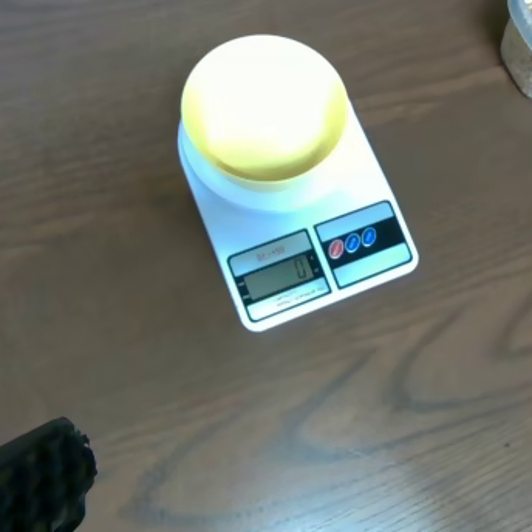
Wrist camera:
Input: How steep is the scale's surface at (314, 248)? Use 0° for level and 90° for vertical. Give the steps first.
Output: Normal (right, down, forward): (0.02, -0.19, -0.98)
Up: (-0.02, -0.28, -0.96)
Result: 6°.
